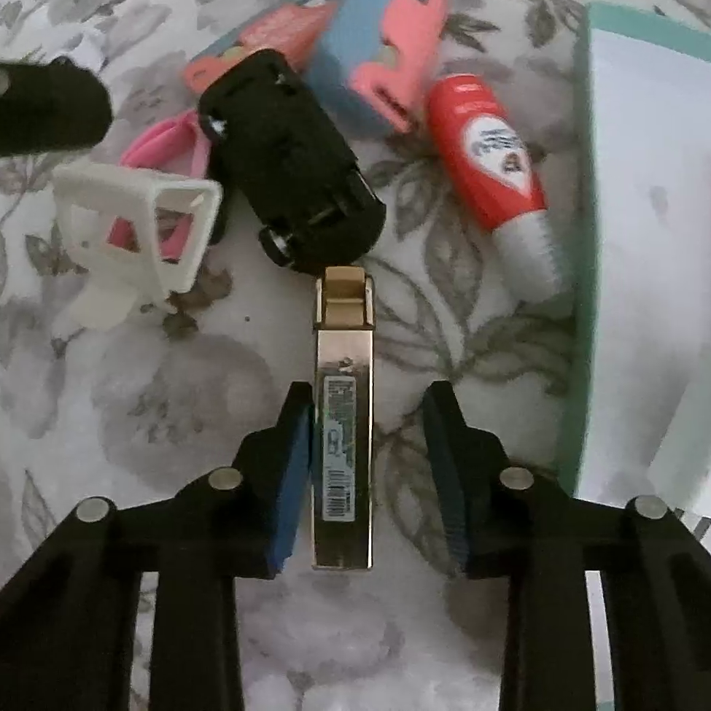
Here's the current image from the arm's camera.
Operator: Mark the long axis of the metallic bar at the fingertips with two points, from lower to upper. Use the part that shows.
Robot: x=341, y=568 and x=349, y=266
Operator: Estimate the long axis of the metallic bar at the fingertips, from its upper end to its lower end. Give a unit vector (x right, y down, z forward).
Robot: (-0.03, 0.99, -0.11)
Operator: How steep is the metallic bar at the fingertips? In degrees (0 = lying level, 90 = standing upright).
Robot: 1 deg
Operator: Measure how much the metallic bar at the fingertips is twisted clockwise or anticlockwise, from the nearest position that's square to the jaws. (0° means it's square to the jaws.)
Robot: 1 deg clockwise
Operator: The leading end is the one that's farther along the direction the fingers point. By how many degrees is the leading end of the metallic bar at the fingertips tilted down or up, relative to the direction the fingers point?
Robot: 59 deg up
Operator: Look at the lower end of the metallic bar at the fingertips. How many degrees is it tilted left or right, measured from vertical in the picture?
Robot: 2 deg left
